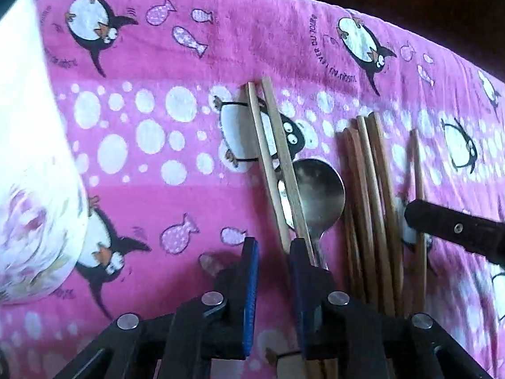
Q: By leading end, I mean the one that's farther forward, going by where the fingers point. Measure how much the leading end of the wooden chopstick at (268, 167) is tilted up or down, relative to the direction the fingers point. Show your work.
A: Ends: upper (248, 82); lower (287, 252)
Axis, lower to upper (right, down, forward): (-0.18, -0.91, 0.38)
Fingers: (0.06, -0.29, 0.96)
Result: 51° up
